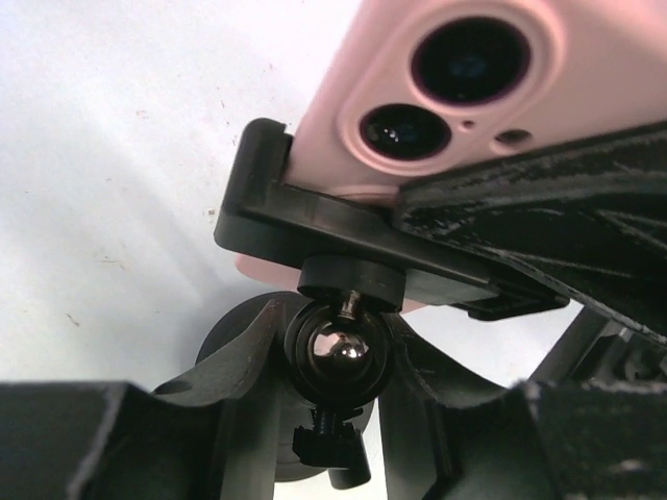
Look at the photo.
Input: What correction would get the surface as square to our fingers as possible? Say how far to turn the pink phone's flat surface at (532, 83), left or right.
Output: Turn it right by 11°.
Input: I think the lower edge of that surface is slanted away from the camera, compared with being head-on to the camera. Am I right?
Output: Yes.
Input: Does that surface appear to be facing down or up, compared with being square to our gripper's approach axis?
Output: Down.
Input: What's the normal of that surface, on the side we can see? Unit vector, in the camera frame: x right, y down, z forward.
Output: [-0.19, 0.85, -0.48]
